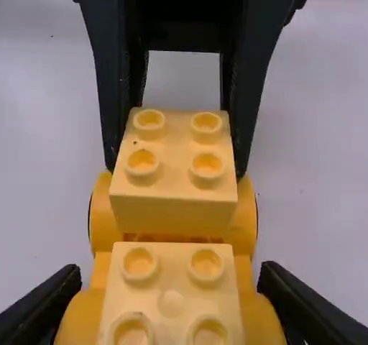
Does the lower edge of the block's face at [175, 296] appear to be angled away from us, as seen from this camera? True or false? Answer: False.
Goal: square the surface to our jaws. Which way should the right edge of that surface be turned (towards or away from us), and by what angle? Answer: Turn it 1° towards us.
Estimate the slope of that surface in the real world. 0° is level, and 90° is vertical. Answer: 4°.
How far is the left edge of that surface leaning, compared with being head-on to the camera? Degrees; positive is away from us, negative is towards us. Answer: -1
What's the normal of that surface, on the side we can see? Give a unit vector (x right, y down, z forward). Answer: [0.04, -0.62, -0.79]
